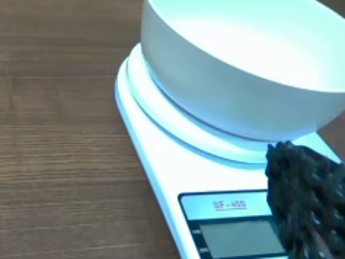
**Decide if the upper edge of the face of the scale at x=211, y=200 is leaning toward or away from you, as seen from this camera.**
away

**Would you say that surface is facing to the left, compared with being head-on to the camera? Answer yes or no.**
no

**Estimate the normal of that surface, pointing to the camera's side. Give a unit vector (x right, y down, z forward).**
[0.33, -0.66, -0.68]

